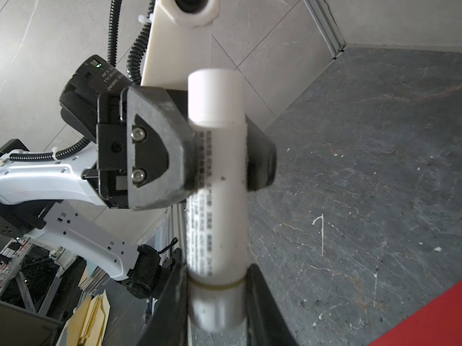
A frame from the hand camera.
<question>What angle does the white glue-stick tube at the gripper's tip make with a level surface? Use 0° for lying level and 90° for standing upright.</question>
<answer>36 degrees</answer>
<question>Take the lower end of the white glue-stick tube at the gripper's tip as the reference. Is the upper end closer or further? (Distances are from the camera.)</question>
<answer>Closer</answer>
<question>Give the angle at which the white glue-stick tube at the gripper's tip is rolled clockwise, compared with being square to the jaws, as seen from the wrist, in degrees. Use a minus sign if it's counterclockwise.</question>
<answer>1</answer>
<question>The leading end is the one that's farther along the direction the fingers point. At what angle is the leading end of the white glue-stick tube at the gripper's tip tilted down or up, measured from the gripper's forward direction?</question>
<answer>62 degrees up</answer>
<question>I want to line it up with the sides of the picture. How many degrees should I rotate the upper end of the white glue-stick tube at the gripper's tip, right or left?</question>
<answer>Turn it 1 degree left</answer>
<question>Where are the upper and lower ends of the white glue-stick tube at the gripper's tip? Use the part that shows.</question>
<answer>x=221, y=68 and x=216, y=332</answer>
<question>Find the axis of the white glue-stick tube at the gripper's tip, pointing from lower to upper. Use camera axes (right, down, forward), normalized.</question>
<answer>(0.02, -1.00, -0.09)</answer>
